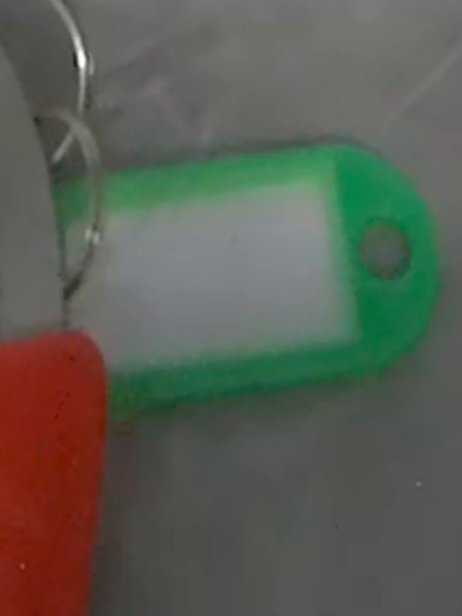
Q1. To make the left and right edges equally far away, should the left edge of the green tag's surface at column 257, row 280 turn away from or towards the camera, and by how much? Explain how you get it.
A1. Normal (right, down, forward): x=0.00, y=-0.19, z=-0.98
Result: turn it 1 degree away from the camera

